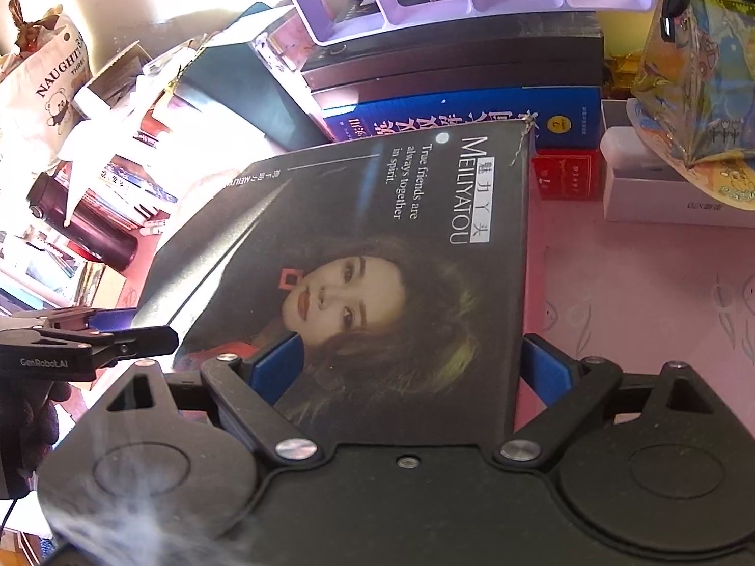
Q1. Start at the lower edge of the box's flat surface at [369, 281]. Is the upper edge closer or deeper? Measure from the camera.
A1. deeper

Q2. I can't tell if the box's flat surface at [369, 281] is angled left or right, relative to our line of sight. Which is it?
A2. left

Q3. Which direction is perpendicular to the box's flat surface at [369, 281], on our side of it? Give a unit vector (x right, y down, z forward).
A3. [-0.43, -0.43, -0.80]

